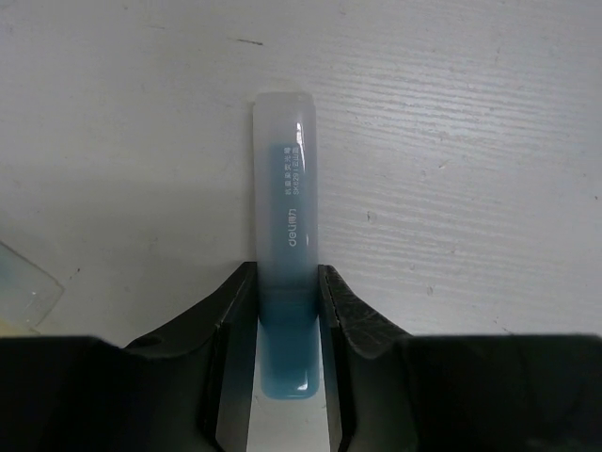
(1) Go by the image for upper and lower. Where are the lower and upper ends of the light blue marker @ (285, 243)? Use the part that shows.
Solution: (288, 398) and (283, 92)
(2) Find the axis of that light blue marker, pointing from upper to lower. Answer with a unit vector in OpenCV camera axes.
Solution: [0.02, 1.00, 0.04]
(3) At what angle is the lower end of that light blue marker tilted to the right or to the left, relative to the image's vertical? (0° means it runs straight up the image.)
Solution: right by 1 degree
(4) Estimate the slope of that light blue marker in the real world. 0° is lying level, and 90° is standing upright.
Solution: 6 degrees
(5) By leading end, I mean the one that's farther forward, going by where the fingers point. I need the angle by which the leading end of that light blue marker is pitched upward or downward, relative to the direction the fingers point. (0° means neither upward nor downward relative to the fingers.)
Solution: up by 42 degrees
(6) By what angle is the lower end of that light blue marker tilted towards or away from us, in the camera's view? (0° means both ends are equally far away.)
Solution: away by 6 degrees
